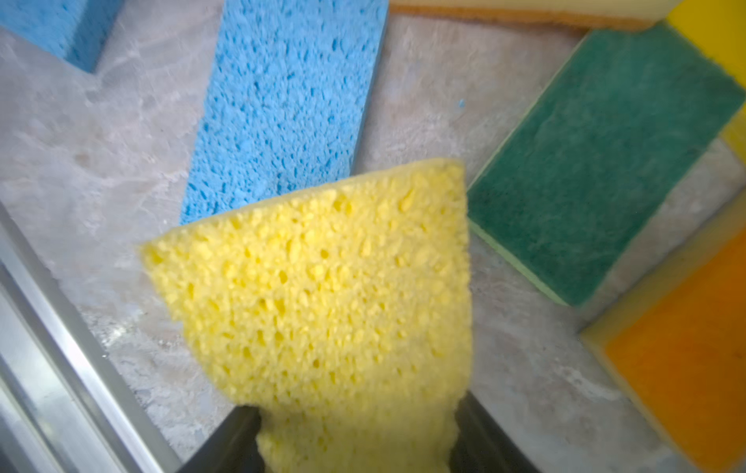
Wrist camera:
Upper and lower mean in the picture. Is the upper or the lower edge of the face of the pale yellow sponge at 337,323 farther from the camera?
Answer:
The lower edge.
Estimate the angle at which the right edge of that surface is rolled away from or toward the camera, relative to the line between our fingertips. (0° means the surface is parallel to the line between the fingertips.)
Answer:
Away from the camera by 1 deg.
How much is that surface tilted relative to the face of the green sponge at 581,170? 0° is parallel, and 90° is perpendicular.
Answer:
16 deg.
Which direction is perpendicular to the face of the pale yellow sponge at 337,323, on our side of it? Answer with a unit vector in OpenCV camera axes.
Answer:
(0.08, 0.26, -0.96)
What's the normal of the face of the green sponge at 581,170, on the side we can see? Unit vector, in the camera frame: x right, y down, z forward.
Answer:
(0.01, 0.00, -1.00)
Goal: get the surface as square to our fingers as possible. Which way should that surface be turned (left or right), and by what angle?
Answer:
Turn it right by 3 deg.
